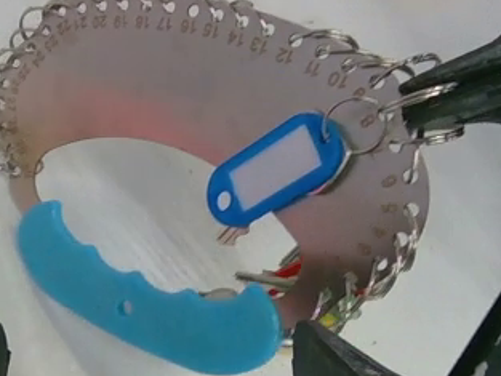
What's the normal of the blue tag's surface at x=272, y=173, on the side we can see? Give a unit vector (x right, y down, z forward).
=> [-0.38, 0.06, -0.92]
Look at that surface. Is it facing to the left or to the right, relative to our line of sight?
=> left
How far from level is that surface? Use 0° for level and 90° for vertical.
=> 64°
